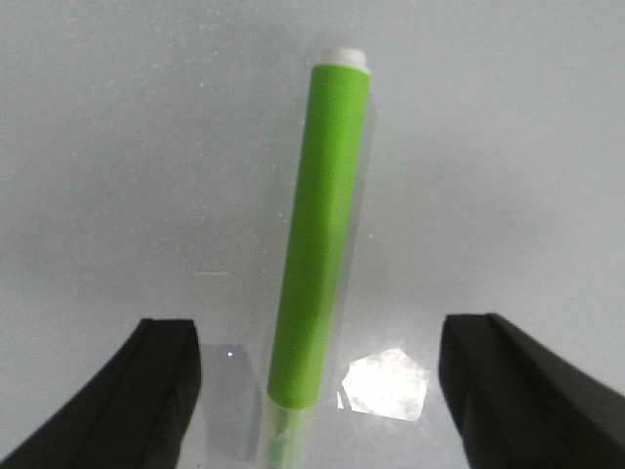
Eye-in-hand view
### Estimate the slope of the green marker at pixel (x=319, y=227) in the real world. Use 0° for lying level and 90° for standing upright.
1 degree

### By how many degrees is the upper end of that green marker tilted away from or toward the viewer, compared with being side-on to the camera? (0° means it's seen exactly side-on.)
7 degrees toward the viewer

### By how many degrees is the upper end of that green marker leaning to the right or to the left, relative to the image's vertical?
9 degrees to the right

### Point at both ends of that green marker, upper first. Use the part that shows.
(x=346, y=48) and (x=292, y=408)

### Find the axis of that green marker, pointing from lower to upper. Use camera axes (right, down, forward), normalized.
(0.15, -0.98, -0.12)

